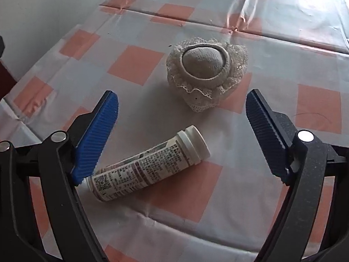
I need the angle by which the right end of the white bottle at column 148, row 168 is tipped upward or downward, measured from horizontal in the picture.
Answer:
23° upward
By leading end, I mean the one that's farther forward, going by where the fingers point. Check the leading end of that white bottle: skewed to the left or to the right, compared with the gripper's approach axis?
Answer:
to the right
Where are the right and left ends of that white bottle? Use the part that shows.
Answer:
column 204, row 140 and column 89, row 189
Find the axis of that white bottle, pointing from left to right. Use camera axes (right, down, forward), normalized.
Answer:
[0.89, -0.46, 0.03]
